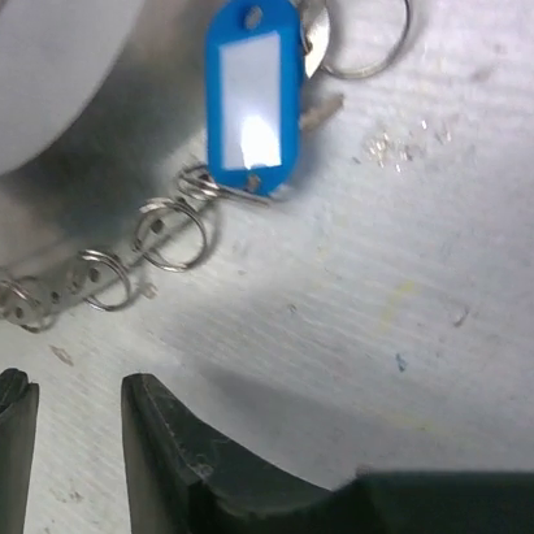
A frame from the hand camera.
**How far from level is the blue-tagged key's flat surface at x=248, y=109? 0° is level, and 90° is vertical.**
6°.

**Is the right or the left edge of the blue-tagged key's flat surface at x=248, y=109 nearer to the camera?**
Right.

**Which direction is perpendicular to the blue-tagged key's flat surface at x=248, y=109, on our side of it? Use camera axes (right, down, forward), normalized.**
(-0.25, 0.11, -0.96)

